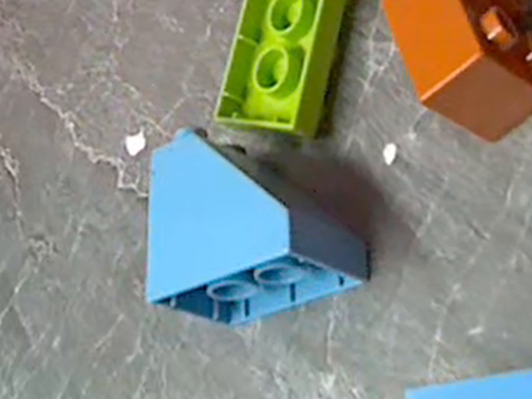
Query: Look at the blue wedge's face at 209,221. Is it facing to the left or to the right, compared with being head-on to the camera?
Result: Left
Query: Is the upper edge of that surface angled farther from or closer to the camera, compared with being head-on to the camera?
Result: Farther
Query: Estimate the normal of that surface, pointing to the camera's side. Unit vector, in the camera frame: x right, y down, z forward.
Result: (-0.66, -0.24, -0.71)
